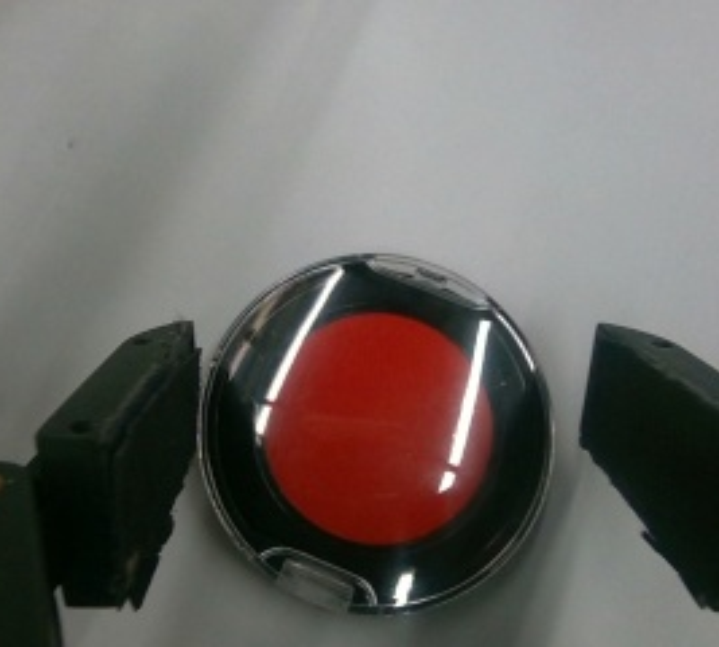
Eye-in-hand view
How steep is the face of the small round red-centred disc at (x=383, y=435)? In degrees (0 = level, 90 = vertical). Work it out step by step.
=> Normal (right, down, forward): [0.05, -0.25, -0.97]
Up: [0.05, -0.26, -0.96]
Result: 1 degree.
